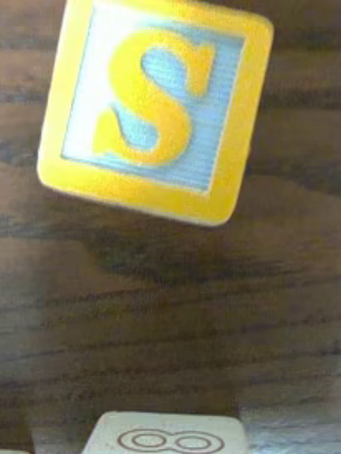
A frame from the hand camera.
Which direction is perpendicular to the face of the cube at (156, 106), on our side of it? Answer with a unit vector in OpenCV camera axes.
x=-0.05, y=0.00, z=-1.00
